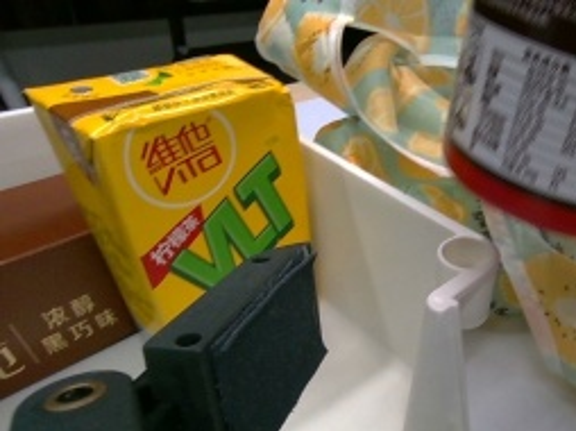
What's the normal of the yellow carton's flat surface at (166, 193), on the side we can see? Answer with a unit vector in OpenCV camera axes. [0.57, 0.38, -0.73]
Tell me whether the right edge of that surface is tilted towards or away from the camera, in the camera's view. away
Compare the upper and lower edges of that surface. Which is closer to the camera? the upper edge
